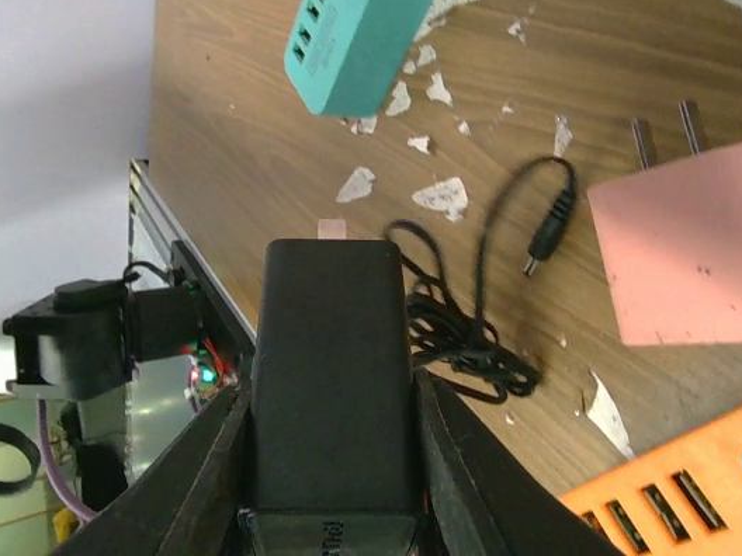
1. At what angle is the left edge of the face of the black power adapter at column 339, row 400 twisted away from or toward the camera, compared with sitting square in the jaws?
Away from the camera by 1°.
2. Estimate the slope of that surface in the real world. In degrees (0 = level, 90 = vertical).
67°.
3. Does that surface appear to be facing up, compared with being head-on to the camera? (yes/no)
Yes.
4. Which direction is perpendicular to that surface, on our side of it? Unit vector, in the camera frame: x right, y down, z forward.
(0.03, -0.54, -0.84)
